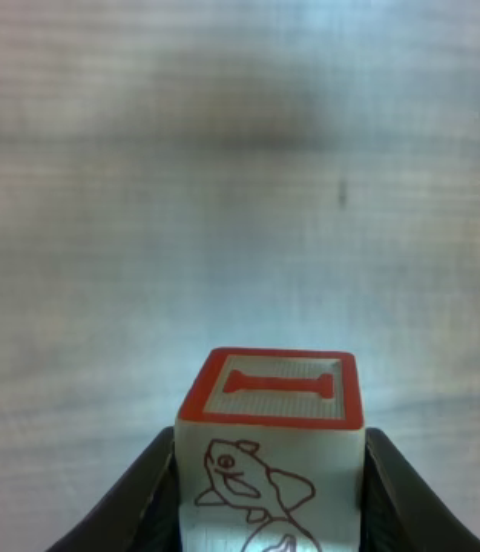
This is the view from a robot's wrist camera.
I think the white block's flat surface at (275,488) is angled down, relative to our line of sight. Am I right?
Yes
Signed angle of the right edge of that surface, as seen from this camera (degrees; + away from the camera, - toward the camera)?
-4
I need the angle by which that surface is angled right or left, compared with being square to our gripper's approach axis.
4 deg left
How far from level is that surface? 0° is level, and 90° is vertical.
8 deg
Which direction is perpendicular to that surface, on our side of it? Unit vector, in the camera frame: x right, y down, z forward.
x=-0.13, y=0.22, z=-0.97
